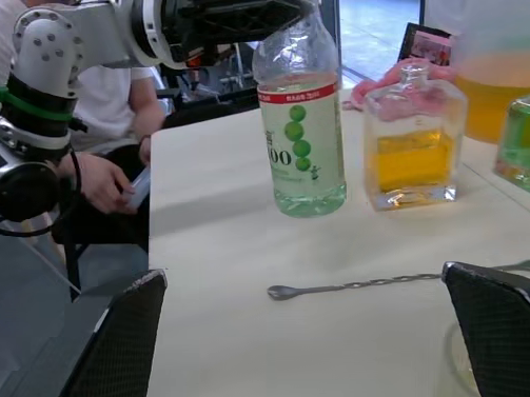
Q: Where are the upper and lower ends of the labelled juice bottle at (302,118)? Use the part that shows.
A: (289,7) and (313,216)
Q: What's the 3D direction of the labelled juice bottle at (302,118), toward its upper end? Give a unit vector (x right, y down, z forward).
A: [-0.17, -0.83, -0.54]
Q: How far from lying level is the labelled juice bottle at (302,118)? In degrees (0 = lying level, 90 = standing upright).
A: 87°
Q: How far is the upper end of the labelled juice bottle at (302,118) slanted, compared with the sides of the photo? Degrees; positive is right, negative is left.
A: -7
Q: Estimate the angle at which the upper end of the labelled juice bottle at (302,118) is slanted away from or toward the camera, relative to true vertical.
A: toward by 2°
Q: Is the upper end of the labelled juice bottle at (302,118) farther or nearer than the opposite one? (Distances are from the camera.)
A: nearer
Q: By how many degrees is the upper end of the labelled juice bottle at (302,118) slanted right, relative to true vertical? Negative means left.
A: -2
